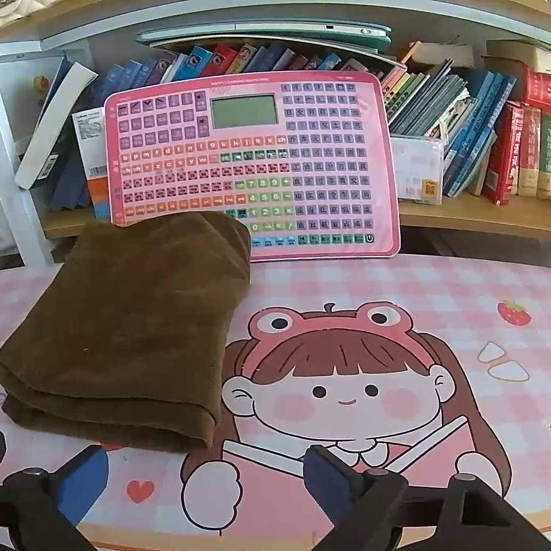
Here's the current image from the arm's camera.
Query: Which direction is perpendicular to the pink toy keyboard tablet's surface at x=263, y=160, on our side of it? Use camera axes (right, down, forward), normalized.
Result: [0.03, 0.06, -1.00]
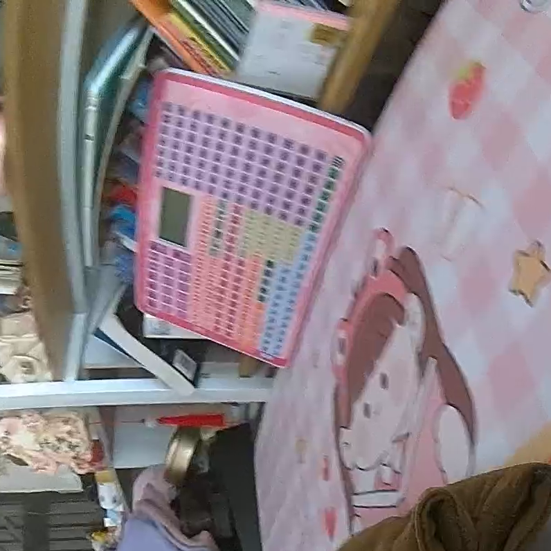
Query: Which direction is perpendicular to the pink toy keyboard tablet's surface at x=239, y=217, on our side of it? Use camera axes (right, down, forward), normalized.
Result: [-0.38, 0.56, -0.73]
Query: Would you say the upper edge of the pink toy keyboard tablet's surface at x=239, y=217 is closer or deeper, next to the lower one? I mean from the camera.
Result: Closer.
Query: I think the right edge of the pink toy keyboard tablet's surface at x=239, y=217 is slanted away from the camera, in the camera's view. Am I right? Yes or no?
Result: No.
